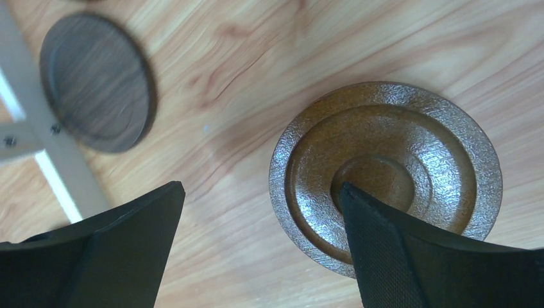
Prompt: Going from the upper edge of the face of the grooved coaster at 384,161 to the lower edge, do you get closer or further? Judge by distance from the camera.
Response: Further.

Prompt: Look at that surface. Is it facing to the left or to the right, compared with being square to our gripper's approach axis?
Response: To the left.

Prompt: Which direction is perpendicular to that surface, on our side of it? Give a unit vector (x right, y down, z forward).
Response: (-0.30, 0.28, -0.91)

